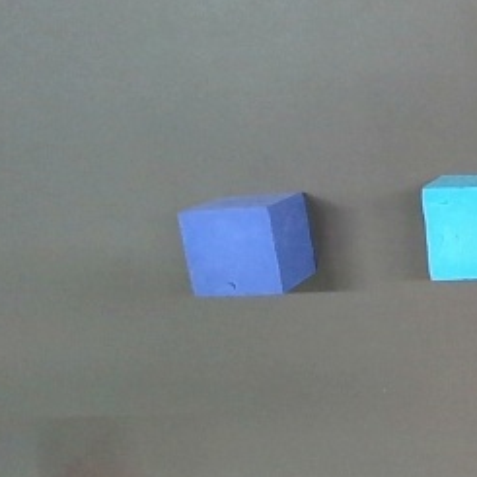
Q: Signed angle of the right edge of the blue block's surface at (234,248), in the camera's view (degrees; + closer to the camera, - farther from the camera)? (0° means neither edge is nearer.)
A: 28
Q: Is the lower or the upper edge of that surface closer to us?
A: upper
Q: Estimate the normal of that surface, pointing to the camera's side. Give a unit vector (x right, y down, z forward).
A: x=-0.46, y=0.22, z=-0.86
